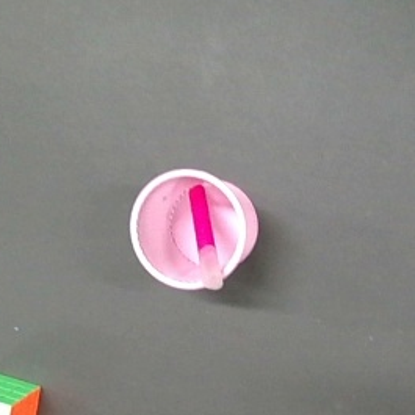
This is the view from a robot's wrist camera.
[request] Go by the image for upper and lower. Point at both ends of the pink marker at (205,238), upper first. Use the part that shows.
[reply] (195,185) and (214,289)
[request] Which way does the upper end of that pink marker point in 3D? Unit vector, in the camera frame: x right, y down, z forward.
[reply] (-0.12, -0.70, 0.70)
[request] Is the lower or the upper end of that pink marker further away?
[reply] The upper end.
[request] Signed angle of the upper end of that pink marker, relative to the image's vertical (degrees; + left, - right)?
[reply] 10
